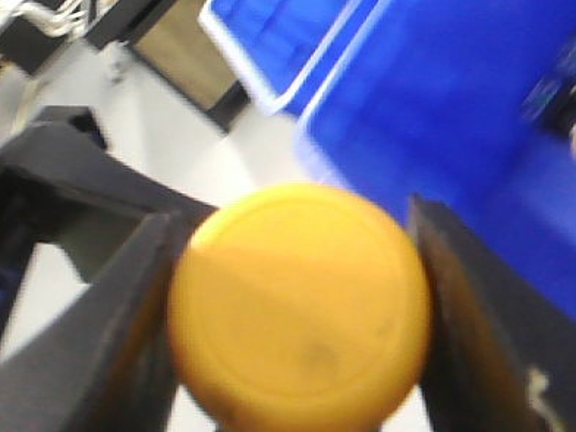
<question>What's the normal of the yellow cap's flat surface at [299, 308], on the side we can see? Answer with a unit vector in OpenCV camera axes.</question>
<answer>x=0.04, y=-0.41, z=-0.91</answer>
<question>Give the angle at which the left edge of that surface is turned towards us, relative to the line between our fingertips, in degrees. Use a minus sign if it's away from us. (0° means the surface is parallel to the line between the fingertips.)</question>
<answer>3</answer>
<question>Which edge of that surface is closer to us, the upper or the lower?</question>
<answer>lower</answer>
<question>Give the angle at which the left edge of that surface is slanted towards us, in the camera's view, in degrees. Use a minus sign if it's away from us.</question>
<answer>3</answer>
